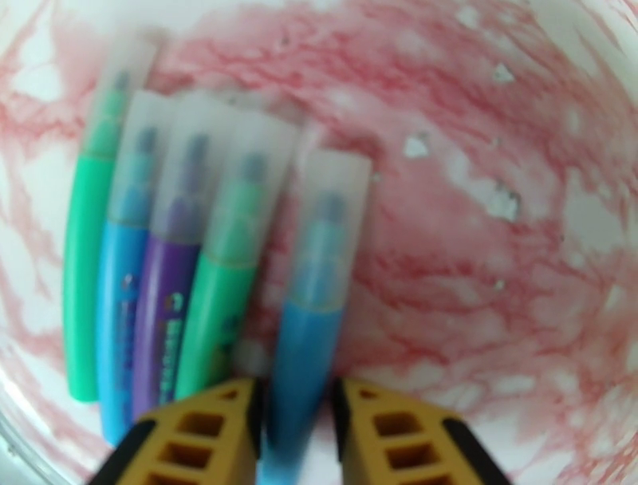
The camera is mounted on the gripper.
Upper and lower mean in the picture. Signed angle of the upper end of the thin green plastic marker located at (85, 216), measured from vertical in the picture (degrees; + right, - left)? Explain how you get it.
Ends: upper (134, 36); lower (84, 401)
Result: 8
